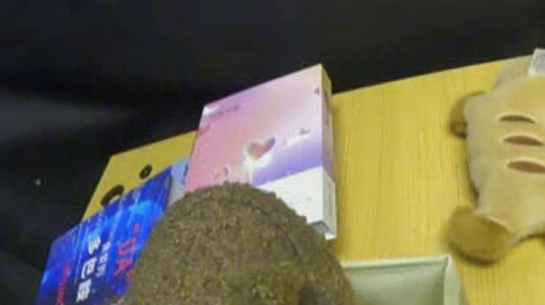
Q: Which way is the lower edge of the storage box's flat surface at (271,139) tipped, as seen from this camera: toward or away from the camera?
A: Toward the camera
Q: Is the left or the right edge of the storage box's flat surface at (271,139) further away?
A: The left edge
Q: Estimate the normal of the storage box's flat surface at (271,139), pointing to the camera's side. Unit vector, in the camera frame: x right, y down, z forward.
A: [-0.49, -0.63, -0.60]
